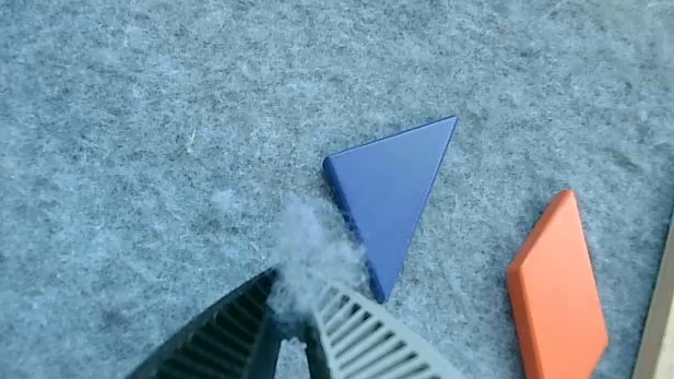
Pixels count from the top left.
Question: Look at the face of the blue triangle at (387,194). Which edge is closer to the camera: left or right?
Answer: Left.

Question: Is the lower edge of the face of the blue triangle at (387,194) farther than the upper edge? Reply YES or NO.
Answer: NO

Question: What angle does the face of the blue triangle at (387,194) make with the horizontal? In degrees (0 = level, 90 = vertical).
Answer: 2°.

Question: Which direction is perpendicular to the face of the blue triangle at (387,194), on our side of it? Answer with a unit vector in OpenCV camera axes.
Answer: (0.18, -0.23, -0.96)

